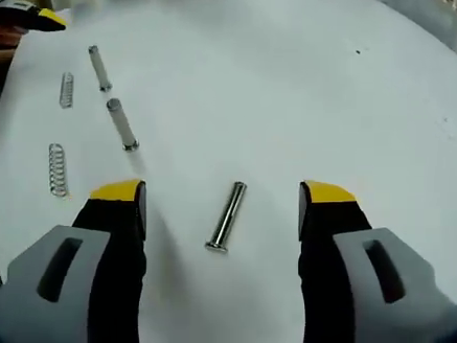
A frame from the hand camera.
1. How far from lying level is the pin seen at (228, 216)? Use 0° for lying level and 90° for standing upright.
0 degrees
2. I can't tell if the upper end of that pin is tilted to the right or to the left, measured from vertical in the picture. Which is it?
to the right
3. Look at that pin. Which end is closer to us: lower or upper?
the lower end
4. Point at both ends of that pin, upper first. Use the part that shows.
(241, 181) and (214, 250)
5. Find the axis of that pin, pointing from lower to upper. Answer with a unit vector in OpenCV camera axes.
[0.32, -0.83, 0.45]
